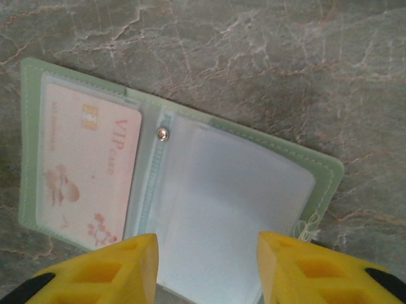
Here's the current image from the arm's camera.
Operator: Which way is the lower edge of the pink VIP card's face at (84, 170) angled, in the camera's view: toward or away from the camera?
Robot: Away
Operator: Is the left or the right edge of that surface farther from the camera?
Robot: Left
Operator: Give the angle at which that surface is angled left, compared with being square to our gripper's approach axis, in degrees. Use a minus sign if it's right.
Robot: 17
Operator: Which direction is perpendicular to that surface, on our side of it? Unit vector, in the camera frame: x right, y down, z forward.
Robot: [-0.30, 0.25, -0.92]
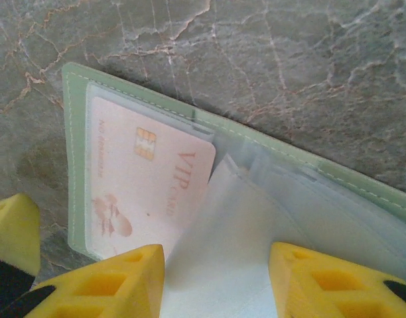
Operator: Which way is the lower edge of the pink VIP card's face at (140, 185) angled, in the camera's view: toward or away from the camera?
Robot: Away
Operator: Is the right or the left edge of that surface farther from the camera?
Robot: Left
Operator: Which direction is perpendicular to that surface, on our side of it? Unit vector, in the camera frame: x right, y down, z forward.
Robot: [-0.47, 0.34, -0.81]
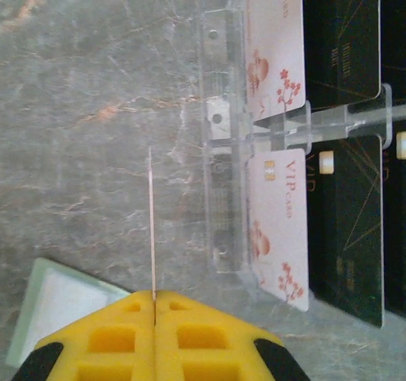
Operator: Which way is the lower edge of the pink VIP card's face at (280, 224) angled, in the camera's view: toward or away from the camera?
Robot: Away
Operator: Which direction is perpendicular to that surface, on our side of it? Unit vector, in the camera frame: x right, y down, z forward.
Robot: [-0.86, 0.12, -0.49]
